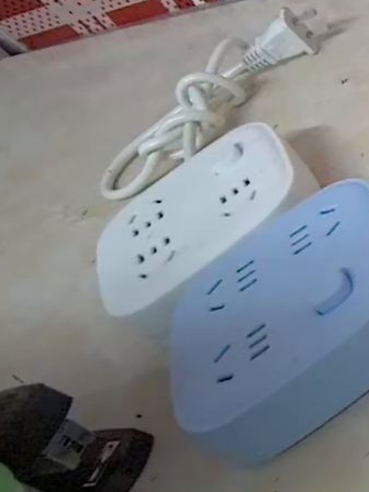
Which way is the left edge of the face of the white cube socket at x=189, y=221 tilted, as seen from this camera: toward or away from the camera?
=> Away
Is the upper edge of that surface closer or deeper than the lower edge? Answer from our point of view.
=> Deeper
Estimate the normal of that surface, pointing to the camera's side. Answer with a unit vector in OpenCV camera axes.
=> x=-0.66, y=-0.62, z=-0.43
